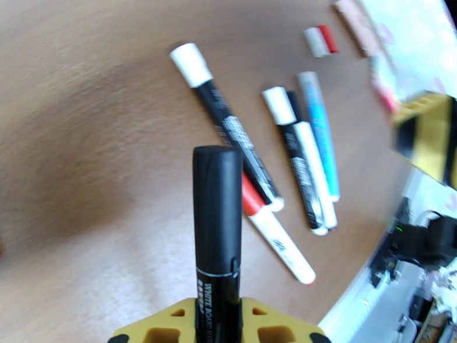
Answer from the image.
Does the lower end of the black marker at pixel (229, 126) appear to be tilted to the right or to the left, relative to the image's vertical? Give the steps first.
Ends: lower (278, 210); upper (178, 46)
Result: To the right.
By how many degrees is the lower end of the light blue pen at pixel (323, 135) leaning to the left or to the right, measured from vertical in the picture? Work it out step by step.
Ends: lower (334, 201); upper (306, 71)
Result: To the right by 13 deg.
